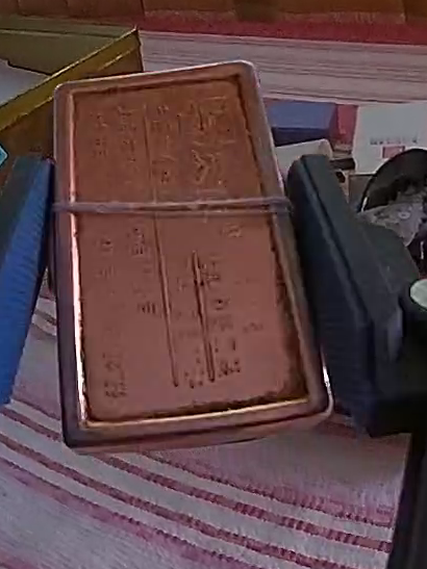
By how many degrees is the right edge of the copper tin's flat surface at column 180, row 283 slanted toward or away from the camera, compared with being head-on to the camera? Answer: Toward by 4°.
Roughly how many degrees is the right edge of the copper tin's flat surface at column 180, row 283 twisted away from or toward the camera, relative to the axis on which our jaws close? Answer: Toward by 5°.
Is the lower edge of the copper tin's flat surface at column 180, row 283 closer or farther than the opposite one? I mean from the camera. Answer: Closer.
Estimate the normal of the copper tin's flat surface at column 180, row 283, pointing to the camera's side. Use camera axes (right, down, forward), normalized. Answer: [-0.02, -0.38, -0.92]
